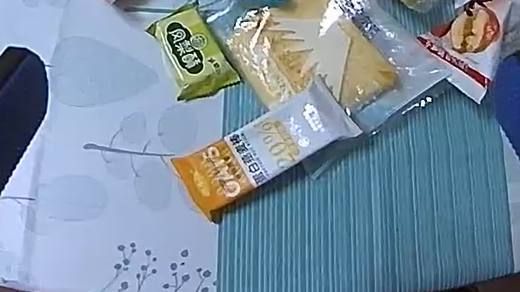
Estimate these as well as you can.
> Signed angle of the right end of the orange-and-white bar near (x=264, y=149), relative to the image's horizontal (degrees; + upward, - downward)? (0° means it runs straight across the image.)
32
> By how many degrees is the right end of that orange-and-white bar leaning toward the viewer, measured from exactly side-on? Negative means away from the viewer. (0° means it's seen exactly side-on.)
2
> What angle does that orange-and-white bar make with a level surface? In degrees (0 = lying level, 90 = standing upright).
13 degrees.
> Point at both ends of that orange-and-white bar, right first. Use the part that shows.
(x=339, y=100) and (x=187, y=194)
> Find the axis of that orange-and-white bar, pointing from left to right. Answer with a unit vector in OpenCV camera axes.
x=0.84, y=-0.55, z=-0.03
